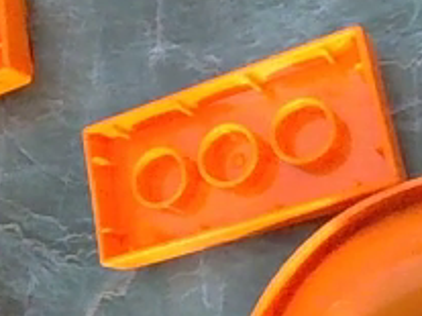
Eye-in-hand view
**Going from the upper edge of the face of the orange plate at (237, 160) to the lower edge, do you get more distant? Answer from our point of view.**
nope

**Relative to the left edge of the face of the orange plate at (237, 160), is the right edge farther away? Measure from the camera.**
nope

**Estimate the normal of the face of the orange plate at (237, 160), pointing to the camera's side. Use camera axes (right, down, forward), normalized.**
x=-0.43, y=-0.21, z=-0.88

